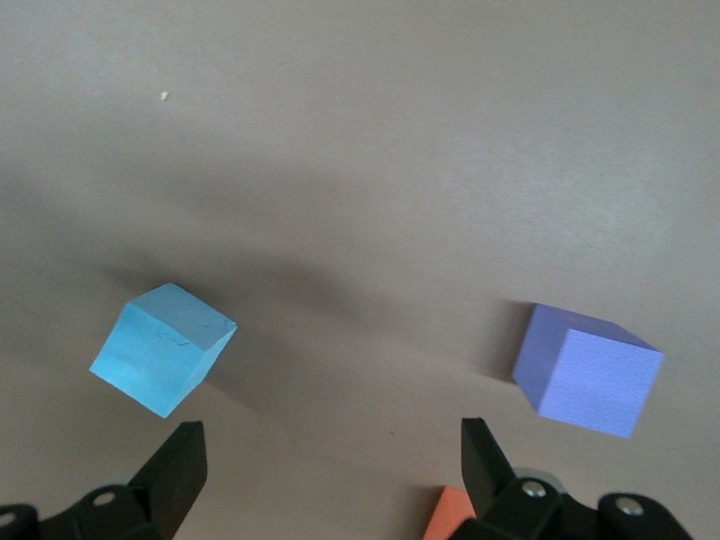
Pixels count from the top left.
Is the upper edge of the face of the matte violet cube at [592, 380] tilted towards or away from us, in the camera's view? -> Towards us
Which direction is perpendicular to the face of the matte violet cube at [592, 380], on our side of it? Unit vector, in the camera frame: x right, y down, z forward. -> x=-0.06, y=0.15, z=-0.99
